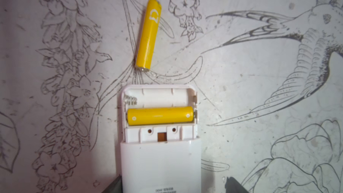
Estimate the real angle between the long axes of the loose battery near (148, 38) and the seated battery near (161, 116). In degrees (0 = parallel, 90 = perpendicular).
74°
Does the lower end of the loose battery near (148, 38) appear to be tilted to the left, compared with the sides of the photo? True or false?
true
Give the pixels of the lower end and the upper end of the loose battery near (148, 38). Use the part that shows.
(142, 69) and (156, 0)
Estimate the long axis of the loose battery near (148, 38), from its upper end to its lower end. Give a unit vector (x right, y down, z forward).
x=-0.22, y=0.97, z=-0.06
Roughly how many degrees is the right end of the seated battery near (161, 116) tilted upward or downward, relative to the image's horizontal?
4° up
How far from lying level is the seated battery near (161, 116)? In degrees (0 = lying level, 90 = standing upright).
1°
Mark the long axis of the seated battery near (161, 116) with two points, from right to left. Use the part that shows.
(193, 113) and (126, 118)
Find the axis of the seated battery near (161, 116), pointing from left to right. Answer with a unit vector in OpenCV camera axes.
x=0.99, y=-0.04, z=0.12
